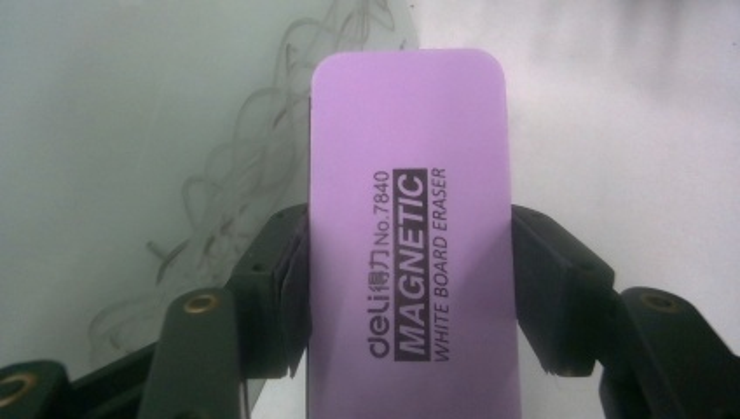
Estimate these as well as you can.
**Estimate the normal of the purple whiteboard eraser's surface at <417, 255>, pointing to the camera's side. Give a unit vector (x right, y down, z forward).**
(0.02, -0.09, -1.00)

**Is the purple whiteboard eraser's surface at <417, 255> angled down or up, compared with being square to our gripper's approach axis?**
Up.

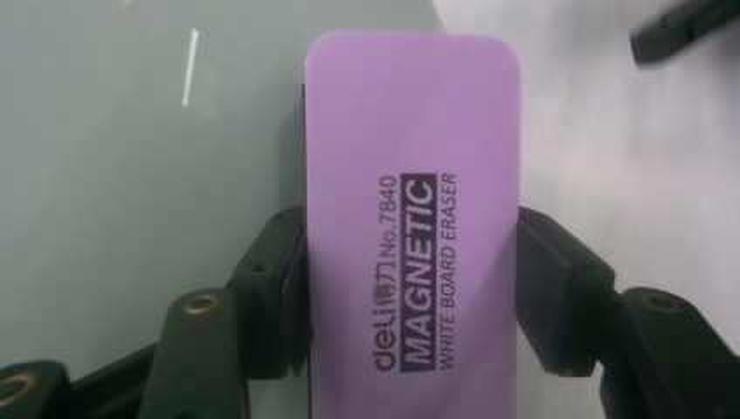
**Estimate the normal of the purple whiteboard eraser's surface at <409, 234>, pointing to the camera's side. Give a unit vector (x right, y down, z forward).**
(0.10, -0.02, -0.99)

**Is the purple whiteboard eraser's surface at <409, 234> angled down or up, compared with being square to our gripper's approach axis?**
Up.

